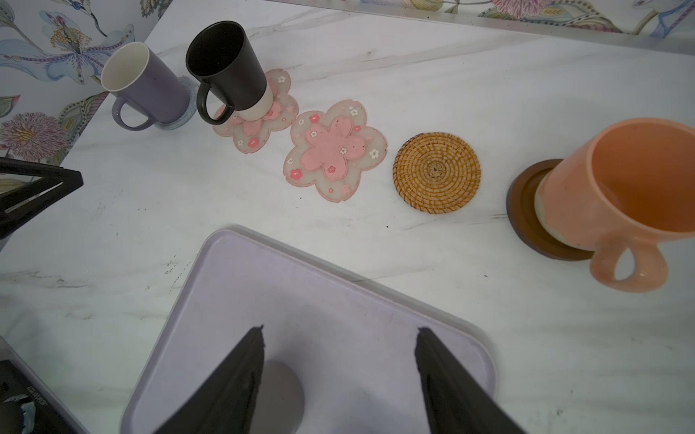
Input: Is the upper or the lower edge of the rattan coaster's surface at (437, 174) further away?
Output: upper
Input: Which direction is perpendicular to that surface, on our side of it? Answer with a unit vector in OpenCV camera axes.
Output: [-0.17, -0.26, -0.95]
